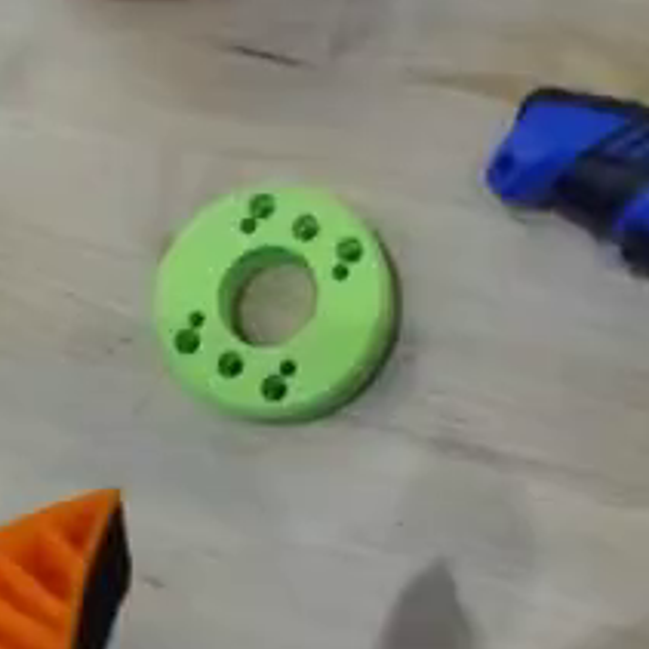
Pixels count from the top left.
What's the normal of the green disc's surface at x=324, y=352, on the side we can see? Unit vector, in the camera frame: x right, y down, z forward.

x=-0.23, y=-0.25, z=-0.94

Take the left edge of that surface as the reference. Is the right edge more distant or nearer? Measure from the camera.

nearer

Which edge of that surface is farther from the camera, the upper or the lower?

upper

